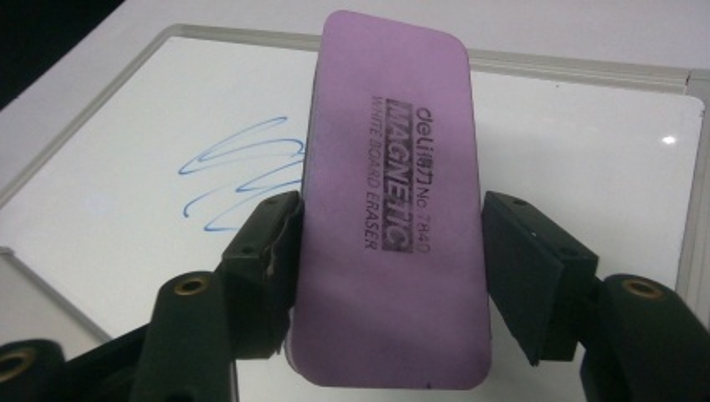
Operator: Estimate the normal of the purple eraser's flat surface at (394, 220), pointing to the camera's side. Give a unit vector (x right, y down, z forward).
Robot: [0.13, -0.32, -0.94]
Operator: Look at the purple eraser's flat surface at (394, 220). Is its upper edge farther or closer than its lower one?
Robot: farther
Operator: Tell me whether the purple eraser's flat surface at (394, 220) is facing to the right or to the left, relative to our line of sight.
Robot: right
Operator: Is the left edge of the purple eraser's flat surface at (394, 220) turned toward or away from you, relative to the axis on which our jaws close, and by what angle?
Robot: toward by 7°
